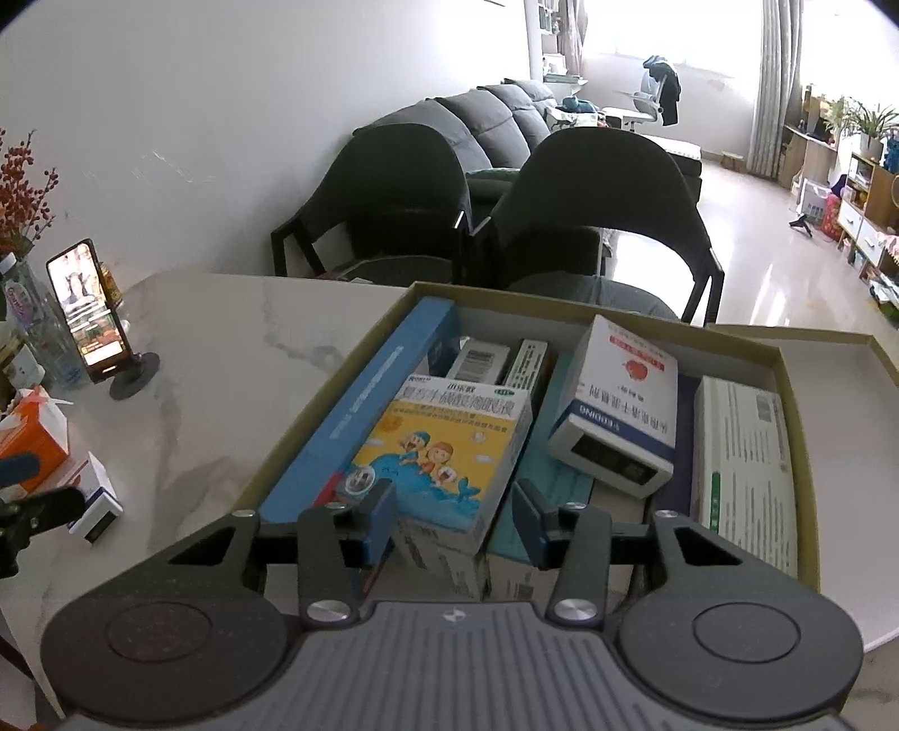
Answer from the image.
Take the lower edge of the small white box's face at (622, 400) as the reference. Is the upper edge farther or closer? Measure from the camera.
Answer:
Farther
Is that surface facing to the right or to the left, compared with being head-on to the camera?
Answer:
To the right
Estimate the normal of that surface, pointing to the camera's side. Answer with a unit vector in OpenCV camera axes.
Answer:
x=0.21, y=-0.63, z=-0.75
